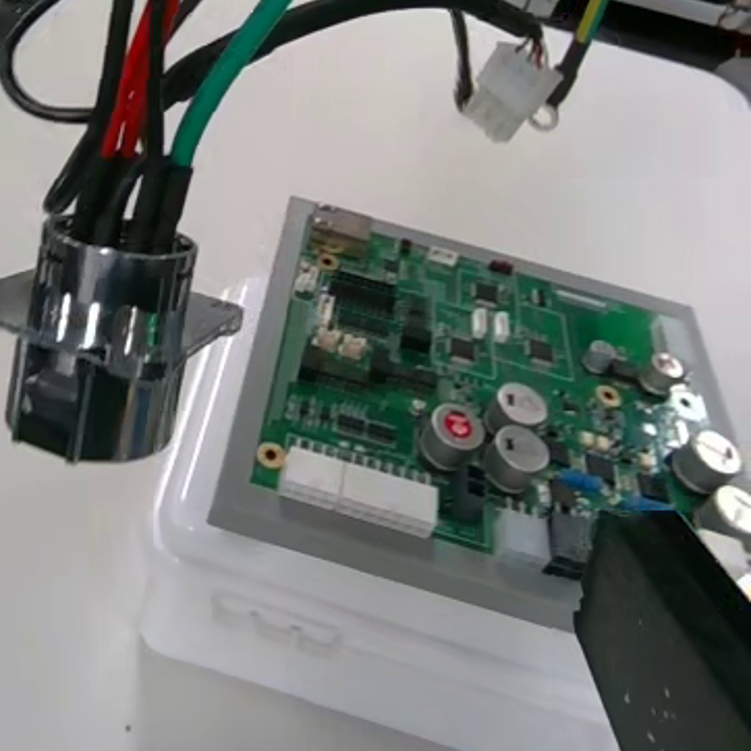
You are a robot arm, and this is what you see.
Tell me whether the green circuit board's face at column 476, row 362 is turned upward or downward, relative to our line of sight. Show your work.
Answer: Normal (right, down, forward): [0.29, -0.60, -0.75]
Result: upward
